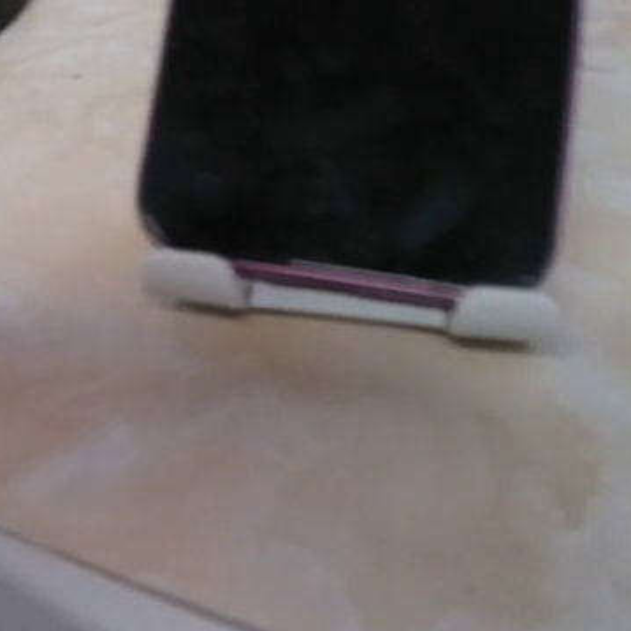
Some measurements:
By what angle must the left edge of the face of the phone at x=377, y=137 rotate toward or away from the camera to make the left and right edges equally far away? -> turn it 1 degree toward the camera
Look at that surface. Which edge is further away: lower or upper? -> the upper edge
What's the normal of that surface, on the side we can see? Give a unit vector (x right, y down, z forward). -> x=-0.07, y=-0.12, z=-0.99
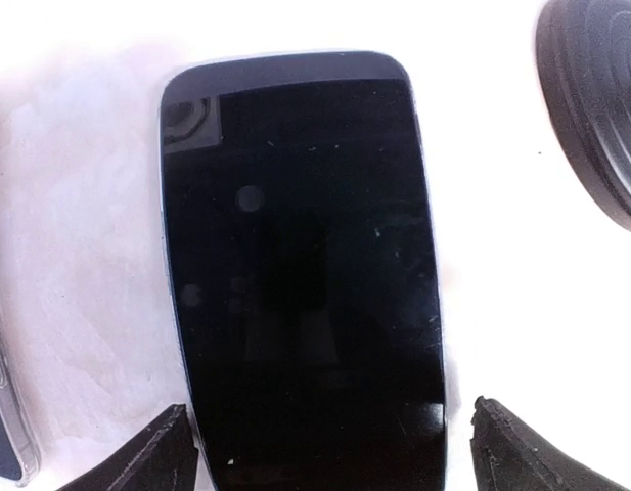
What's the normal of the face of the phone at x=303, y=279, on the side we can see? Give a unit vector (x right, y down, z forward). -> x=0.04, y=-0.01, z=-1.00
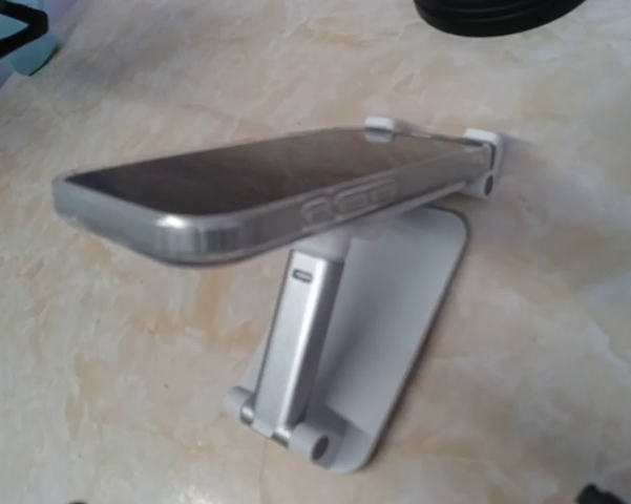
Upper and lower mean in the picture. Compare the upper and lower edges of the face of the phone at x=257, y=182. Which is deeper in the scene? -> the upper edge
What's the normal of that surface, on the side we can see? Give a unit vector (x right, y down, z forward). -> x=0.03, y=-0.93, z=-0.36
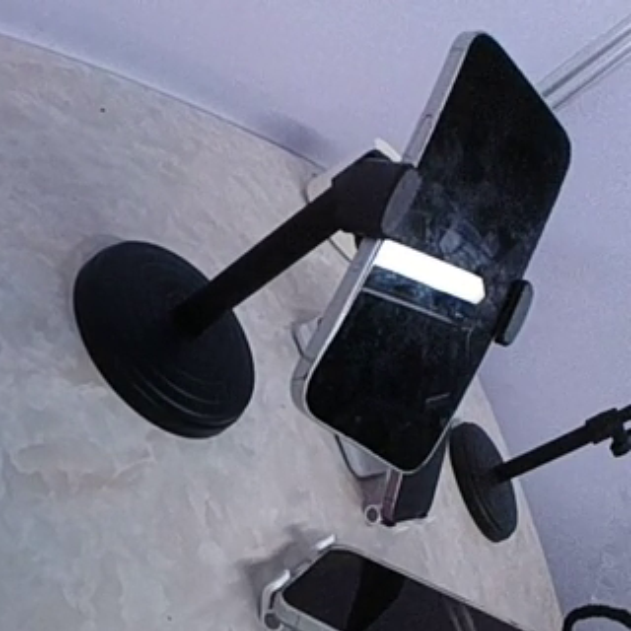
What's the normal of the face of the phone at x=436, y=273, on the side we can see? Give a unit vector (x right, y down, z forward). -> x=0.56, y=0.23, z=-0.79
